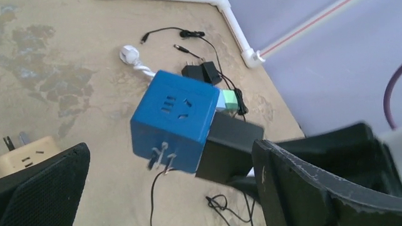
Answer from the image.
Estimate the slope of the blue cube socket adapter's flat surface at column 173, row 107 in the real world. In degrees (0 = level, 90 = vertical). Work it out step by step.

Normal (right, down, forward): x=0.16, y=-0.54, z=-0.82
Up: x=0.64, y=-0.34, z=-0.68
Result: 31°

